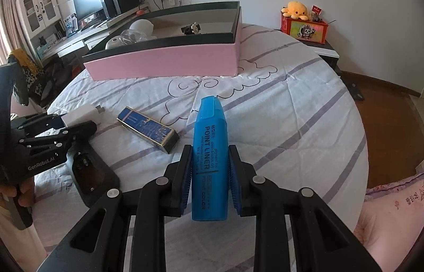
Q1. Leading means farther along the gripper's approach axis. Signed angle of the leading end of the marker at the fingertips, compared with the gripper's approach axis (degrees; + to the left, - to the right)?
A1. -1

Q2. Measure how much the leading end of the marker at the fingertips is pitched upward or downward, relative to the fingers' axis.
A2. 35° upward

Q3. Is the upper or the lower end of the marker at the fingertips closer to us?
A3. the lower end

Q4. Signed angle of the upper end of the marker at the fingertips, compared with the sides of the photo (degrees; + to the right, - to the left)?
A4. 1

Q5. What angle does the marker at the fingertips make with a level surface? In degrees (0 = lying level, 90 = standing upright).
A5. 4°

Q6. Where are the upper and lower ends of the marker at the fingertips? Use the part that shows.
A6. (211, 95) and (209, 221)

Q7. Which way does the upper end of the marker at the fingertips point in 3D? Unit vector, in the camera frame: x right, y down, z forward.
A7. [0.01, -0.86, 0.51]

